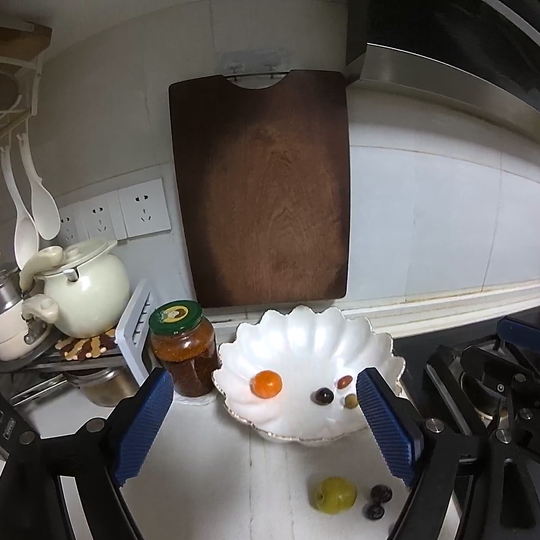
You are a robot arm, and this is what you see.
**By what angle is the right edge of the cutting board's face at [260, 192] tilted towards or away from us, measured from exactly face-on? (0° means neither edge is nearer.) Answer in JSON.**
{"direction": "away", "degrees": 1}

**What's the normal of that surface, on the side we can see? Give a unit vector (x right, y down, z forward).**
x=0.05, y=0.39, z=-0.92

